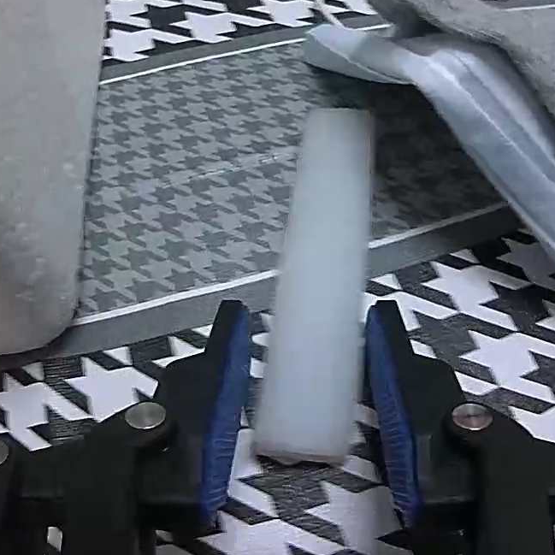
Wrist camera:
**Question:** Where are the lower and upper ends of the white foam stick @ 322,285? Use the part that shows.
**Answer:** 304,461 and 337,108

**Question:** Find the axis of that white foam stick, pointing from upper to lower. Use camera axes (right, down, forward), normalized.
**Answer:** (-0.13, 0.86, -0.49)

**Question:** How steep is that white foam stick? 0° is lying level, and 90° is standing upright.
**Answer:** 1°

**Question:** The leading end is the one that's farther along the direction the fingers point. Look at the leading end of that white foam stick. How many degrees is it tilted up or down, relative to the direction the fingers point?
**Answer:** 35° up

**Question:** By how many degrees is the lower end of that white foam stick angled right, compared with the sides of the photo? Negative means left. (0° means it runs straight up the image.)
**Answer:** -5

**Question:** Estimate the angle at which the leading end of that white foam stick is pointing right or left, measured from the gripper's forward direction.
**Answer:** 7° right

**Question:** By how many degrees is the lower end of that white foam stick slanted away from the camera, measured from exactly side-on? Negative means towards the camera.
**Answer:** -33

